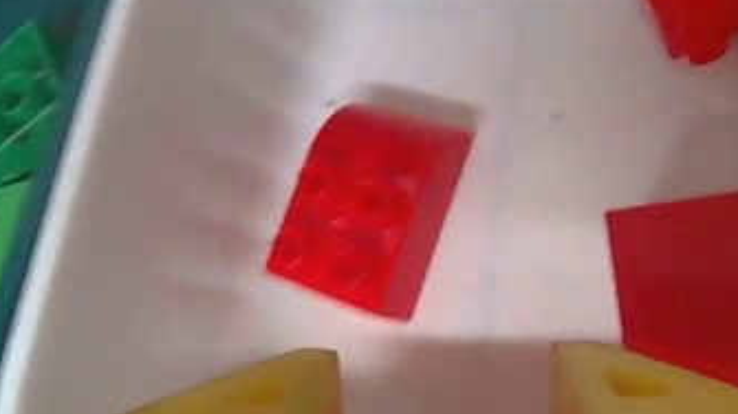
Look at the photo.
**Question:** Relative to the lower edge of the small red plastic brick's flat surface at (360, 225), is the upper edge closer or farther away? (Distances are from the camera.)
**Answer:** farther away

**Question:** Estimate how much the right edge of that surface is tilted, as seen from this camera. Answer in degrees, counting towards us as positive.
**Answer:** 19

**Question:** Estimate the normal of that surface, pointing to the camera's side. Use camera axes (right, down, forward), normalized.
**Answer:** x=-0.30, y=-0.22, z=-0.93

